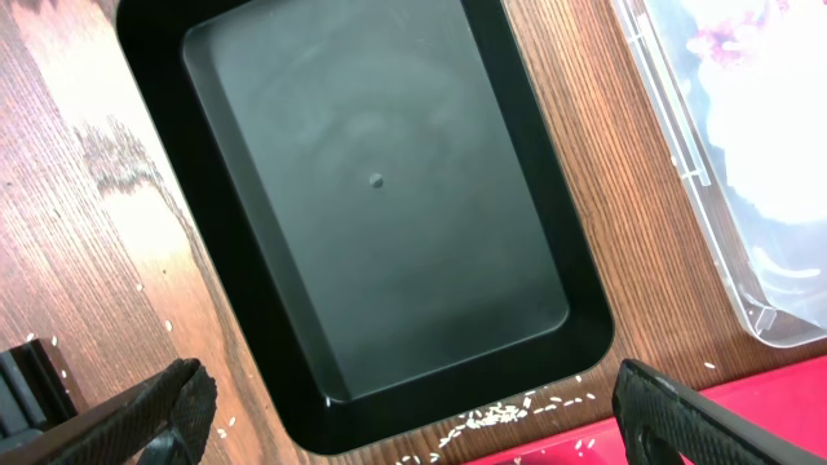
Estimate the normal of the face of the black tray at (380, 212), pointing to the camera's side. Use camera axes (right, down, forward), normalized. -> [-0.04, 0.10, -0.99]
